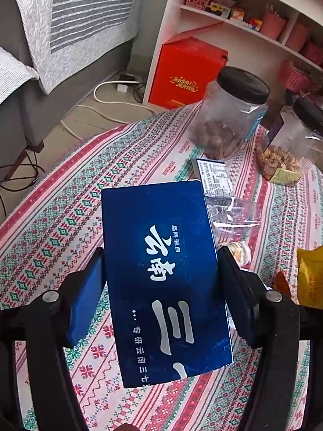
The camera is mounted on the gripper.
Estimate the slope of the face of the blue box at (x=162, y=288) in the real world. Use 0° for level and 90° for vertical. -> 11°
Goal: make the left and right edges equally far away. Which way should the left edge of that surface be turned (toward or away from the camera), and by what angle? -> Turn it 4° away from the camera
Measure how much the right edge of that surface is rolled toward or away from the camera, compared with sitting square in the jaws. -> 3° away from the camera
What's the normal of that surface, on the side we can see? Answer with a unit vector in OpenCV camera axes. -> [0.07, -0.40, -0.91]
